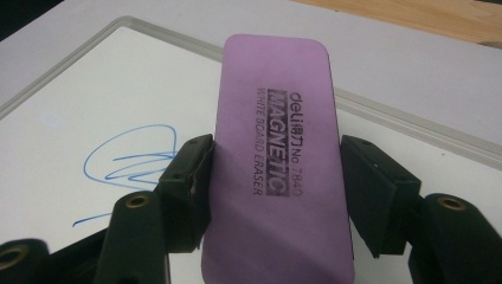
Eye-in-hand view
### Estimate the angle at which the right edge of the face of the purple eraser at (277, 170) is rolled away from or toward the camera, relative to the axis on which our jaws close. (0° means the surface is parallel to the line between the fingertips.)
Toward the camera by 1°

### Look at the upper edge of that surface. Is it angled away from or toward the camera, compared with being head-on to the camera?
Away from the camera

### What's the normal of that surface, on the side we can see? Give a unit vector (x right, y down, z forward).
[0.00, -0.39, -0.92]

